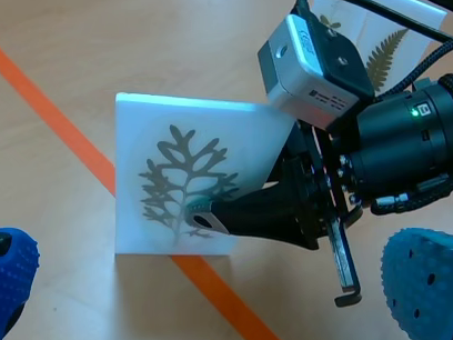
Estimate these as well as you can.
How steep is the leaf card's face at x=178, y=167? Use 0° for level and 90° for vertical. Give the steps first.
Normal (right, down, forward): (0.09, 0.75, -0.66)
Up: (0.17, -0.68, -0.71)
Result: 88 degrees
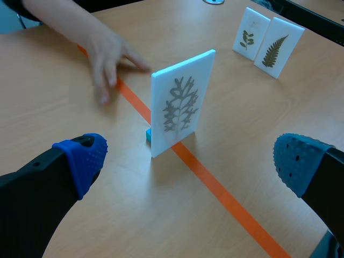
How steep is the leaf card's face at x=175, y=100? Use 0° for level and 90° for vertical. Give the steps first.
Normal (right, down, forward): (0.64, 0.61, -0.46)
Up: (0.08, -0.60, -0.80)
Result: 87 degrees
